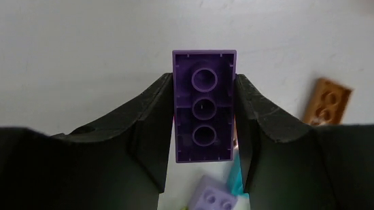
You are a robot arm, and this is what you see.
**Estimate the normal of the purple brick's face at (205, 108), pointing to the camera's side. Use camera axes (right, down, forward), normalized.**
x=-0.03, y=0.30, z=-0.95

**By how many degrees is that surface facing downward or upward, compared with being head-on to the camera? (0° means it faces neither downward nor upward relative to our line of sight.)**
Downward by 18°.

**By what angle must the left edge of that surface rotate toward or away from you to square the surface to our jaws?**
Turn it away from me by 4°.

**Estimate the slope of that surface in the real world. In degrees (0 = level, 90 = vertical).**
7°.

